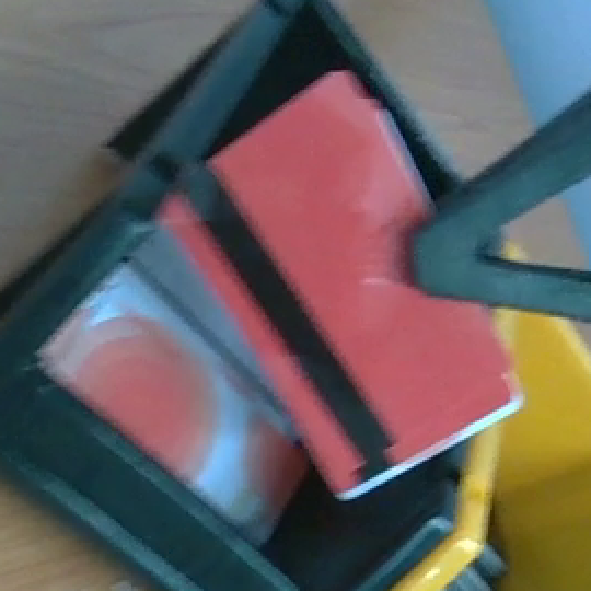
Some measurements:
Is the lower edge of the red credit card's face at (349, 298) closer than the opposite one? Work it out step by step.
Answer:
Normal (right, down, forward): [0.04, 0.14, -0.99]
Result: no
